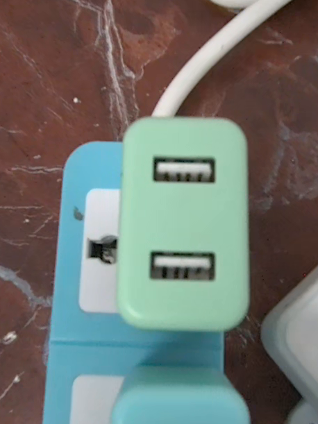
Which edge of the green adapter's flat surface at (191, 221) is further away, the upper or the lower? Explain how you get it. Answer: Normal (right, down, forward): x=-0.05, y=-0.18, z=-0.98
Result: the upper edge
